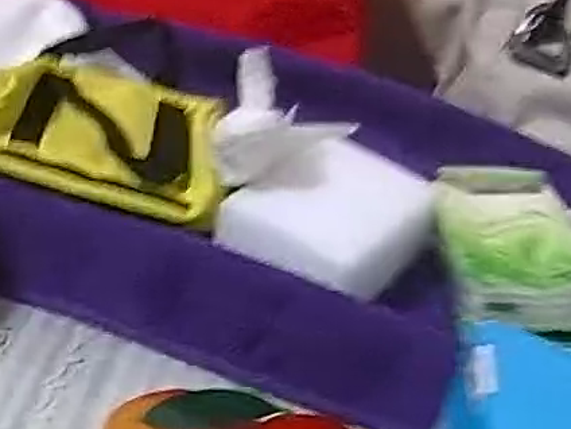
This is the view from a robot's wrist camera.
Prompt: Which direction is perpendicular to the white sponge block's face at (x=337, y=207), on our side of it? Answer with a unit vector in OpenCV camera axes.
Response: [0.18, -0.82, -0.55]

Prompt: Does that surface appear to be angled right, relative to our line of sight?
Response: Yes.

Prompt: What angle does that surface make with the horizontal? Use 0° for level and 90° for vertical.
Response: 5°.

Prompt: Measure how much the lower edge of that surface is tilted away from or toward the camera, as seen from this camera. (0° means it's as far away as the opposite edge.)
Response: 57° toward.

